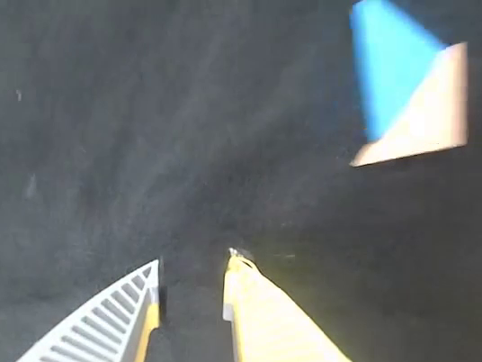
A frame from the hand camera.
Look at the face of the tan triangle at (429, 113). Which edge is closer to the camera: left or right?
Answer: the left edge
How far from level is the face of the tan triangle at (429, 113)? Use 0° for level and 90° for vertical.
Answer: 3°
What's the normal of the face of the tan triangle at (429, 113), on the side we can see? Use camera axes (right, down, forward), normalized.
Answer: (0.10, 0.10, -0.99)
